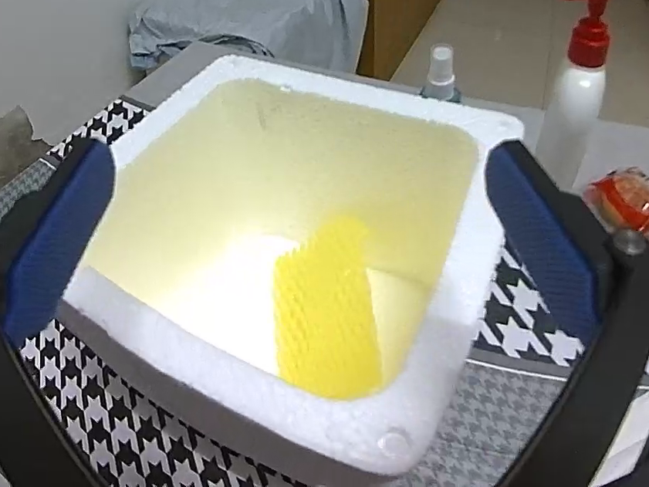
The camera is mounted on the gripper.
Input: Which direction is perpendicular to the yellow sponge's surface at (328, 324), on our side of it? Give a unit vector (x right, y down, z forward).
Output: x=-0.10, y=-0.47, z=-0.88
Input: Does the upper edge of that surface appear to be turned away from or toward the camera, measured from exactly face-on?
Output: away
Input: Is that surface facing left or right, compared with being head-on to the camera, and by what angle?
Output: 6° left
